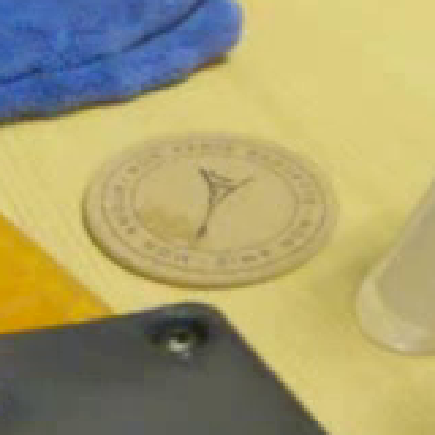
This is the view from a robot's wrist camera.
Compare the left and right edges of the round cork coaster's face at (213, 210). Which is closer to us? The left edge
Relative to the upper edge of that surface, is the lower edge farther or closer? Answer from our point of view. Closer
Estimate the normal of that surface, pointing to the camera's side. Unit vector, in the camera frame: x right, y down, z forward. x=0.23, y=-0.67, z=-0.71
